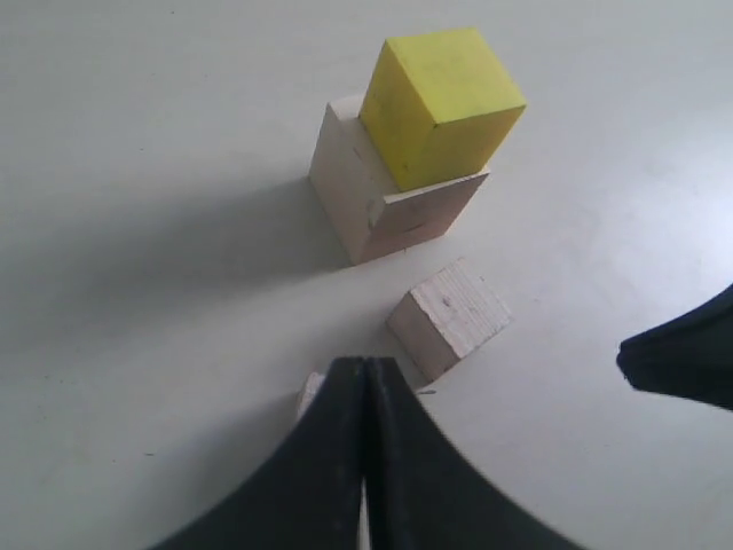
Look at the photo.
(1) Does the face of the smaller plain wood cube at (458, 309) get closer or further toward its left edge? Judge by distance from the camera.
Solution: closer
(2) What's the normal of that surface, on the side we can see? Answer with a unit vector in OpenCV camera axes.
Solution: x=0.25, y=-0.43, z=-0.87
